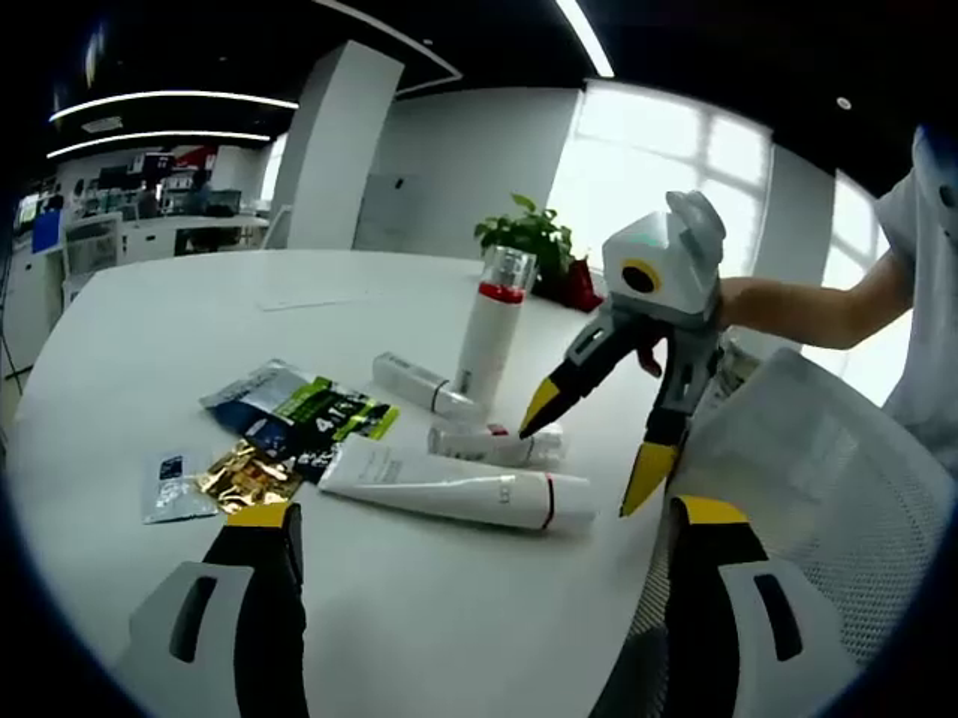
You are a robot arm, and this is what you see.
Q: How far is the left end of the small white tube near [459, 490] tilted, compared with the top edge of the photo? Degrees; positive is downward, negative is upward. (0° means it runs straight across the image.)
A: -10
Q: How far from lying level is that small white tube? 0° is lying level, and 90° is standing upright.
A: 7 deg
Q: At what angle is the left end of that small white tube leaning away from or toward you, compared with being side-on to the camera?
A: 3 deg away
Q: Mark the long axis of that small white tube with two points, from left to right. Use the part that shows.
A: [325, 458] and [595, 506]
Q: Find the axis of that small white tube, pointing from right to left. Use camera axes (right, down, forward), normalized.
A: (-0.99, -0.16, 0.04)
